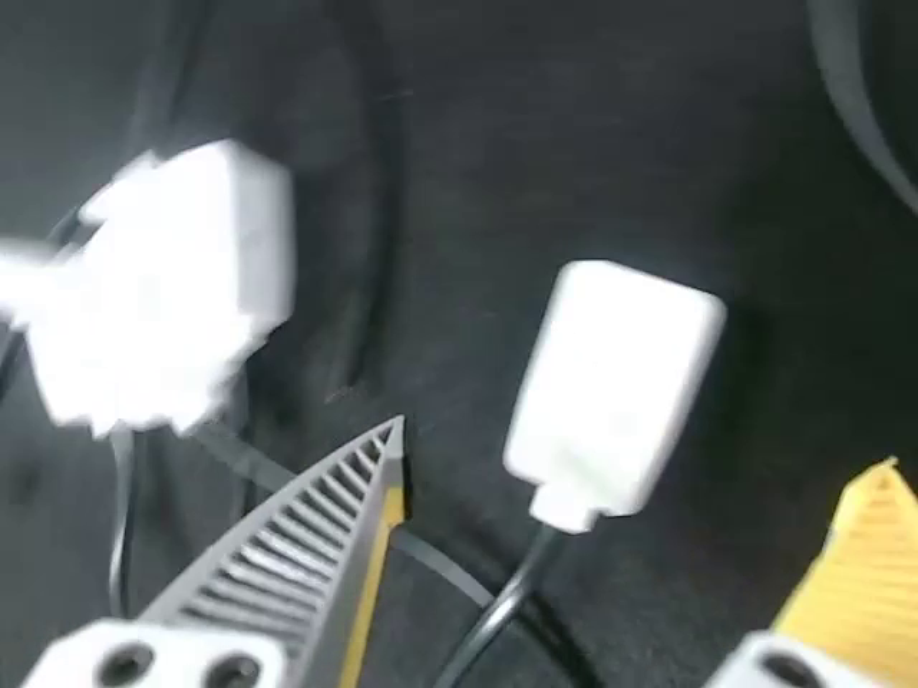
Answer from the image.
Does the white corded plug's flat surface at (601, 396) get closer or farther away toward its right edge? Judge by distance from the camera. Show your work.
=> Normal (right, down, forward): x=-0.42, y=-0.10, z=-0.90
Result: closer
